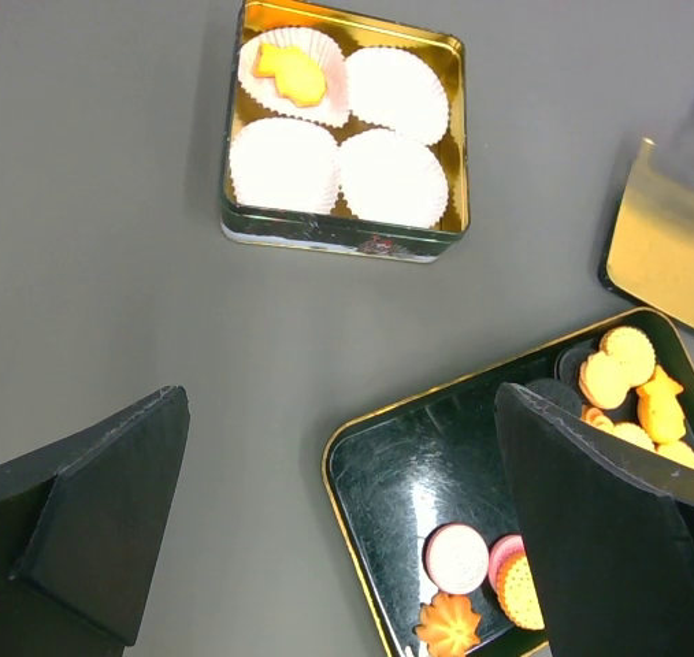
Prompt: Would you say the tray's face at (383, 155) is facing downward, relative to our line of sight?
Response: No

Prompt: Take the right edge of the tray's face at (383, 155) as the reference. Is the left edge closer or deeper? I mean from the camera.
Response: Closer

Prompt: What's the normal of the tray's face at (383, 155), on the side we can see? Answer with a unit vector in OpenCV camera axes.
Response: (0.24, -0.25, -0.94)

